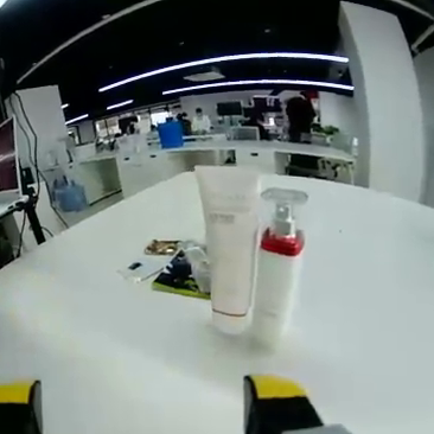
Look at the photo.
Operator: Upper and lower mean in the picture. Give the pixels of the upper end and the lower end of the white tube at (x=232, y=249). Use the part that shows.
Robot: (x=228, y=164) and (x=229, y=333)
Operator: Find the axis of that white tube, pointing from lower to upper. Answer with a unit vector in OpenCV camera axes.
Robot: (-0.04, -0.96, -0.27)
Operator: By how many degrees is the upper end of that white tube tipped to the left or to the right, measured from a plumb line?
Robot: 0°
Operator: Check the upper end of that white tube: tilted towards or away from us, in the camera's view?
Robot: Towards
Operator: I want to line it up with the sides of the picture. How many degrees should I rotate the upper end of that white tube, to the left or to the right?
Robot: 0°
